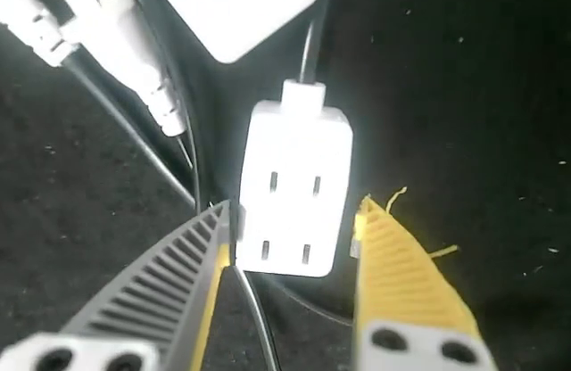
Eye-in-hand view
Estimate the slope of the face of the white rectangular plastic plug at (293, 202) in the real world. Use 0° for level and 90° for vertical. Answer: 2°.
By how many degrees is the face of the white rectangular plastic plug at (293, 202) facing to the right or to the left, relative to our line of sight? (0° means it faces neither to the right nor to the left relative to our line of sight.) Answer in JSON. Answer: {"direction": "right", "degrees": 2}
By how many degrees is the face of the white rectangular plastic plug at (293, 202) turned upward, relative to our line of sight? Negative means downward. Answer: -28
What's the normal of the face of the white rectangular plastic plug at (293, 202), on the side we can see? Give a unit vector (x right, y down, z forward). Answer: [0.02, 0.44, -0.90]
